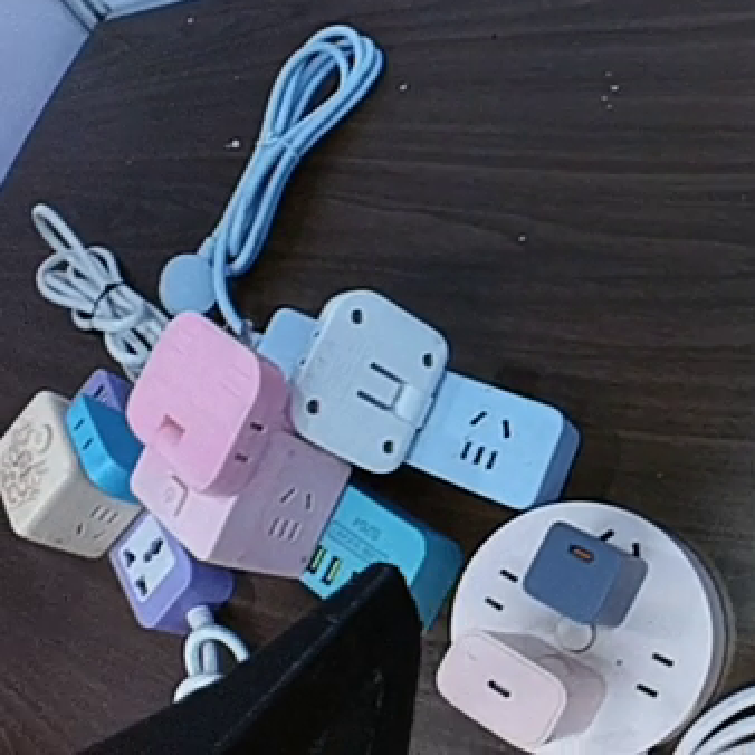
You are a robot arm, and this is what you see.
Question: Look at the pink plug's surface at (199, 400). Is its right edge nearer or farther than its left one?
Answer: nearer

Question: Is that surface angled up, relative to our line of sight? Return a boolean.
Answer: true

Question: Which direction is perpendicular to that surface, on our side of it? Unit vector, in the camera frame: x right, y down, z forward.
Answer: x=-0.52, y=-0.30, z=-0.80

